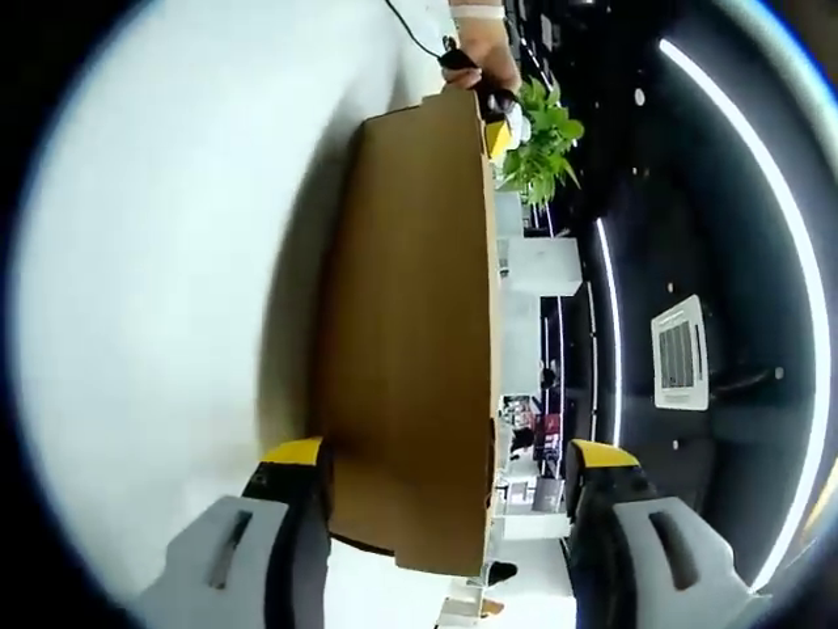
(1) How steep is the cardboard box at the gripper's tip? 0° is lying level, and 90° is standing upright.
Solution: 1 degree
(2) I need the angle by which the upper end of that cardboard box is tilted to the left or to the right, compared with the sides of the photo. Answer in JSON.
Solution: {"direction": "right", "degrees": 2}
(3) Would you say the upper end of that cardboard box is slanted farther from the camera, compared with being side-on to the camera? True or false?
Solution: true
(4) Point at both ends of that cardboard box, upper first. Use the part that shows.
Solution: (428, 88) and (410, 578)
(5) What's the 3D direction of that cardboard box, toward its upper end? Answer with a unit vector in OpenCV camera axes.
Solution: x=0.03, y=-0.97, z=0.25
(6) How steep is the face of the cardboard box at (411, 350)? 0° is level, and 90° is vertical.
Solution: 86 degrees
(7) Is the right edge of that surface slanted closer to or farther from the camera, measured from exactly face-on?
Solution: closer
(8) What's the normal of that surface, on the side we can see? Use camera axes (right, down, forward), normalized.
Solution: x=-0.40, y=-0.24, z=-0.88
